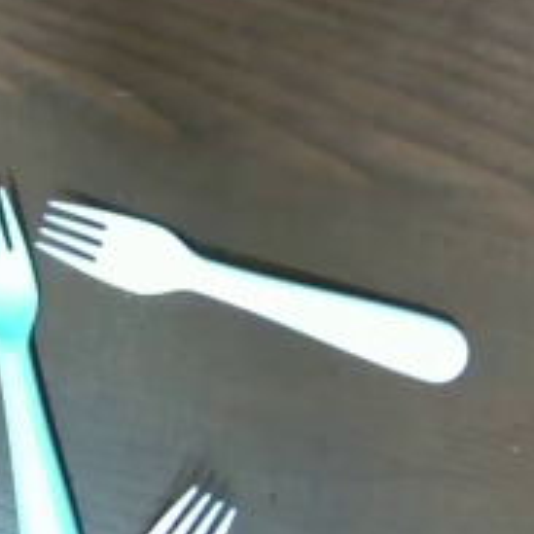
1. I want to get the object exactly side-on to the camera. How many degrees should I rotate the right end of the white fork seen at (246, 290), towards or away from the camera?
turn it towards the camera by 8°
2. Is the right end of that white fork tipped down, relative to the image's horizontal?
yep
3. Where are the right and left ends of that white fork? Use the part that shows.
(467, 360) and (42, 224)
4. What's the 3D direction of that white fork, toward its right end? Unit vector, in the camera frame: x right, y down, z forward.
x=0.94, y=0.30, z=0.14
